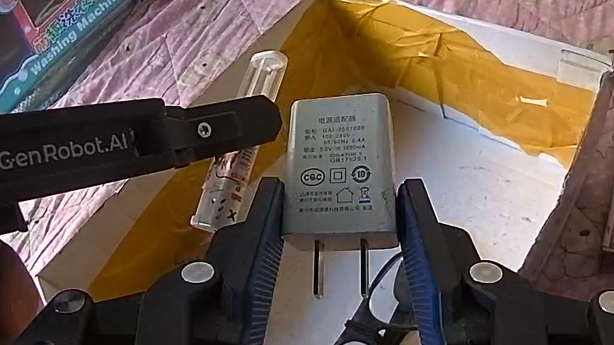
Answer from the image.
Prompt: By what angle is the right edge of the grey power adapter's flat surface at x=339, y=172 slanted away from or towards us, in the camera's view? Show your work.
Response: Normal (right, down, forward): [-0.24, -0.39, -0.89]
Result: 11° towards us

